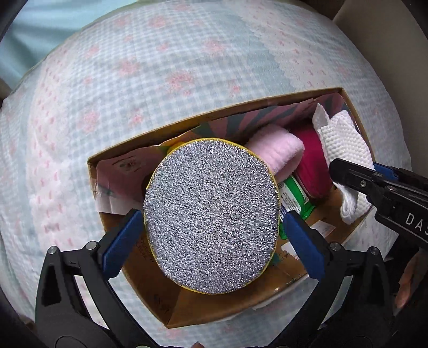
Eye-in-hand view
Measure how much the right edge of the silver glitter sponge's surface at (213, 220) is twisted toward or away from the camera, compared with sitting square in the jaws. 5 degrees toward
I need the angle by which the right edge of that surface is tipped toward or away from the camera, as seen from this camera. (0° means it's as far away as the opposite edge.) 5 degrees toward
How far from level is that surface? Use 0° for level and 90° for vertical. 10 degrees
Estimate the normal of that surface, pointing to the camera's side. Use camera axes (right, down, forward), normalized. (-0.07, -0.13, -0.99)
